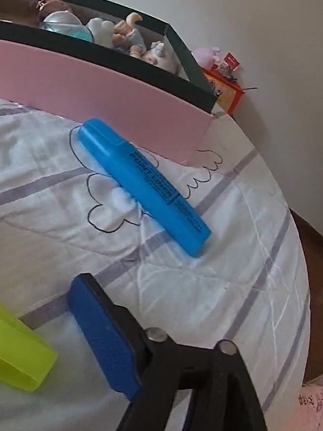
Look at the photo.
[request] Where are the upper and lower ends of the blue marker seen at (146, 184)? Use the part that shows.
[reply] (82, 125) and (203, 249)
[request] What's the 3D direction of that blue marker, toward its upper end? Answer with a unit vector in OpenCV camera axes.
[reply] [-0.70, -0.71, 0.06]
